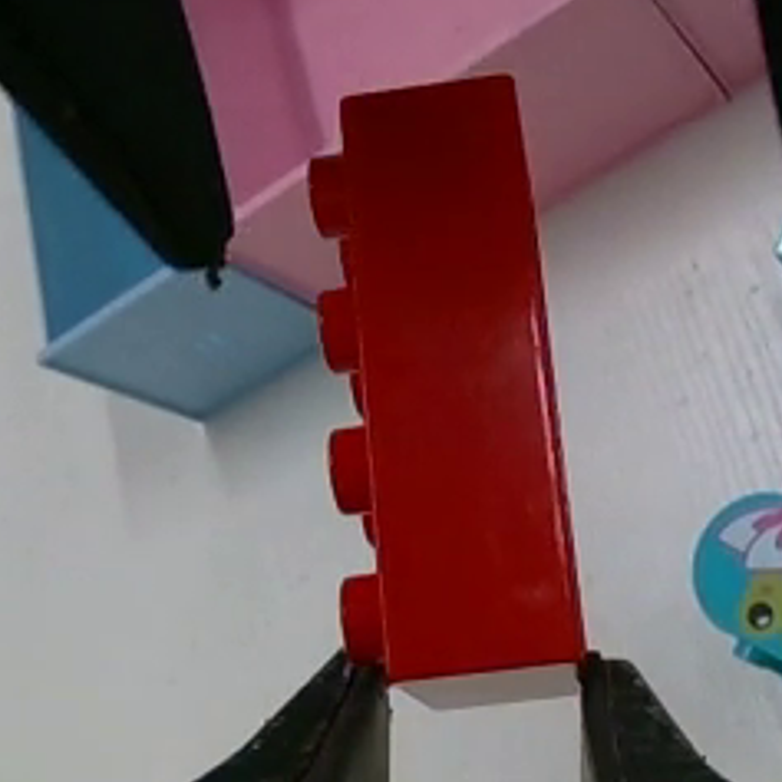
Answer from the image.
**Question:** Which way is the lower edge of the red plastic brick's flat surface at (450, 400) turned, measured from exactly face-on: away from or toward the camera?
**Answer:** Toward the camera

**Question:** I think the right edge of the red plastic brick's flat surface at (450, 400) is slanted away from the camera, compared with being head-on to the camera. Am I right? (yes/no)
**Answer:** No

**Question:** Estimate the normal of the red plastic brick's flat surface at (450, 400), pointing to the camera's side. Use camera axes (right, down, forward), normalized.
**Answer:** x=-0.25, y=-0.32, z=-0.91

